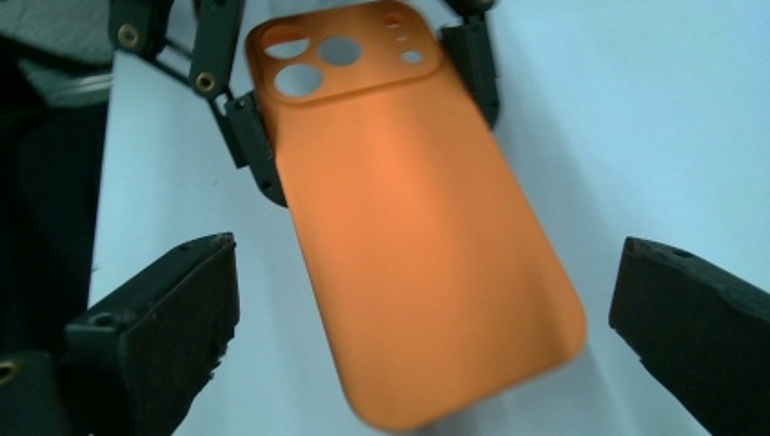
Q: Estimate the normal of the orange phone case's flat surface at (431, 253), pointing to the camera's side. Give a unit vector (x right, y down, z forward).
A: [0.05, -0.44, -0.89]
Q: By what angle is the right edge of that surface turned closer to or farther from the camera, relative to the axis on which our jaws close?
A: 3° farther from the camera
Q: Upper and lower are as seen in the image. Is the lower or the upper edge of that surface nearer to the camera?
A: the lower edge
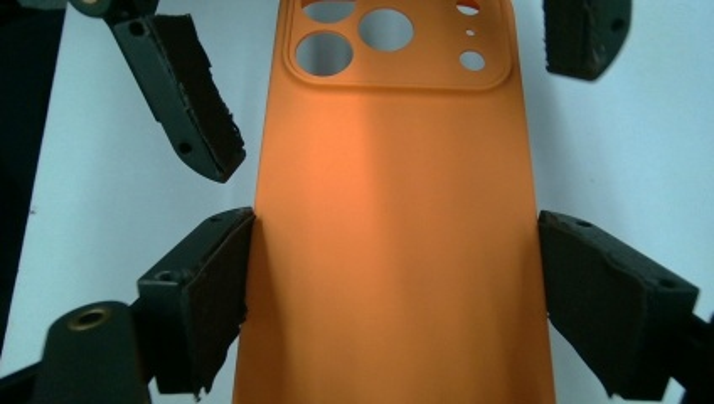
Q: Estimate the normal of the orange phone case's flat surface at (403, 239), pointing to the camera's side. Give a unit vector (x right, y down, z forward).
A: [-0.02, -0.26, -0.97]
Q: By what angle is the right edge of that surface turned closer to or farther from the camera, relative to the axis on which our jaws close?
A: 1° closer to the camera
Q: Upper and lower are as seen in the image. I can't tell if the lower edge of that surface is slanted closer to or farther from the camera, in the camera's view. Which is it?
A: closer to the camera
